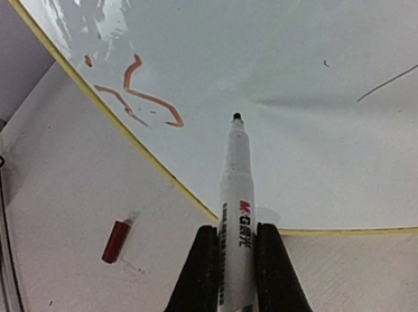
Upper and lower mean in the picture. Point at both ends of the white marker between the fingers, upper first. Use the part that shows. (239, 113) and (236, 311)
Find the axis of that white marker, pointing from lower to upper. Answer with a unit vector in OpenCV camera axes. [0.08, -0.65, 0.76]
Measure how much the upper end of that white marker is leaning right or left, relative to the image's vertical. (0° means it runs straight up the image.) Right by 1 deg
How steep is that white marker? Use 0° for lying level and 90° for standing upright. 23 deg
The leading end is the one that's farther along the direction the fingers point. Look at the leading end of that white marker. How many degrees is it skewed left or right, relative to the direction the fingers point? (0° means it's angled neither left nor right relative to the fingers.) Right by 1 deg
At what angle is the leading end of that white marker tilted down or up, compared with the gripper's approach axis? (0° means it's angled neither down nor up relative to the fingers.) Down by 3 deg
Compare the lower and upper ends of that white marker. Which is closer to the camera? Lower
